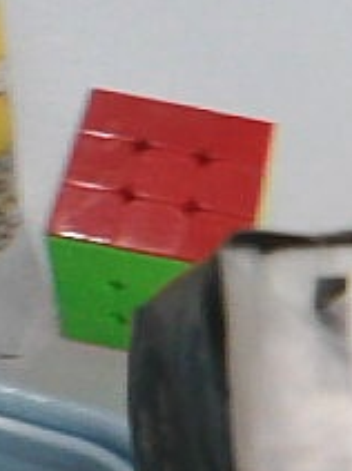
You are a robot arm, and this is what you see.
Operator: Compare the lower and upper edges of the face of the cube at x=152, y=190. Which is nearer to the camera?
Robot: Lower
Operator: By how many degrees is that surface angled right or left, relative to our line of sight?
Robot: 0°
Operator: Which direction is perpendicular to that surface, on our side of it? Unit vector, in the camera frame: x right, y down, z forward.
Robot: x=0.02, y=-0.58, z=-0.81
